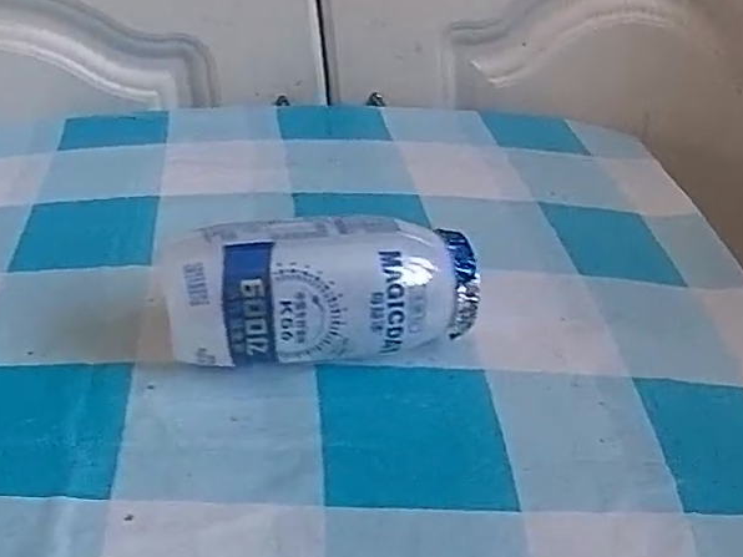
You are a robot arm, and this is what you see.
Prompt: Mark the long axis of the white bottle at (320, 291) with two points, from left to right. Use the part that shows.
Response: (160, 299) and (478, 289)

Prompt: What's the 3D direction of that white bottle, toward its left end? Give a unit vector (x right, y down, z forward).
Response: x=-0.96, y=0.04, z=-0.28

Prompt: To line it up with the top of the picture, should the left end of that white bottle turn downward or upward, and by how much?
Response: turn it 2° up

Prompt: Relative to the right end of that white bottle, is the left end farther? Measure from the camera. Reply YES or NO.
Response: NO

